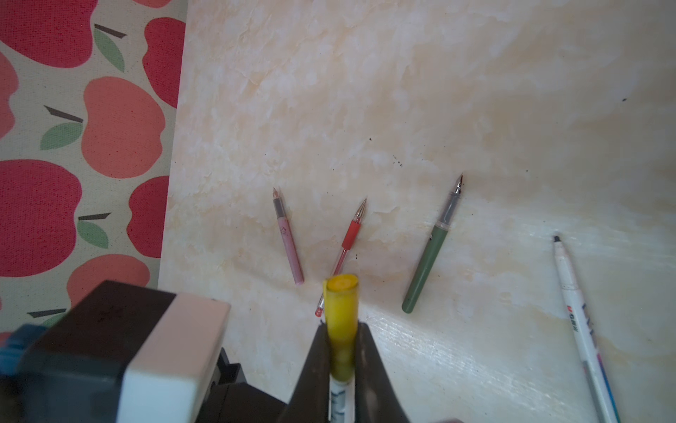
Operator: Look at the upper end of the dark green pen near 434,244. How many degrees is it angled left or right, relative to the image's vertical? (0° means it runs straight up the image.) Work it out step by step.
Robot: Ends: upper 463,175; lower 405,312
Result: 23 deg right
